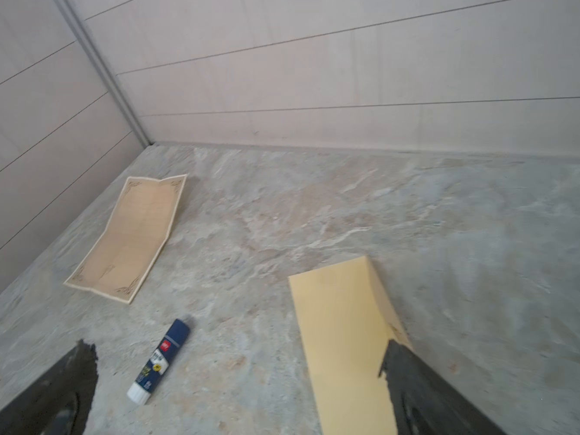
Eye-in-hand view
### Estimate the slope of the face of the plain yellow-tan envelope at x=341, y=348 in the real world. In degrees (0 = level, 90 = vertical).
0 deg.

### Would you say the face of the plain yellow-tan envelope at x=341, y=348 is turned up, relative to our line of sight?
Yes.

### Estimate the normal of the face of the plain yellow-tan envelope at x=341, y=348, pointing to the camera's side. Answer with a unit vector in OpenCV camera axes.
(-0.21, -0.67, -0.71)

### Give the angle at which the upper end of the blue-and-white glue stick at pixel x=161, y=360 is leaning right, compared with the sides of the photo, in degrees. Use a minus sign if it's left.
32

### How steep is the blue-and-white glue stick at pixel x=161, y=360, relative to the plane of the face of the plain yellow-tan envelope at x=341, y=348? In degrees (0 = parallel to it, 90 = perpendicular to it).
0 deg.

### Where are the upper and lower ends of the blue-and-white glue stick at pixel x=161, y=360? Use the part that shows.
x=184, y=322 and x=134, y=402

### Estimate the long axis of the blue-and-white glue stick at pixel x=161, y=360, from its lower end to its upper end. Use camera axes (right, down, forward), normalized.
(0.41, -0.73, 0.55)

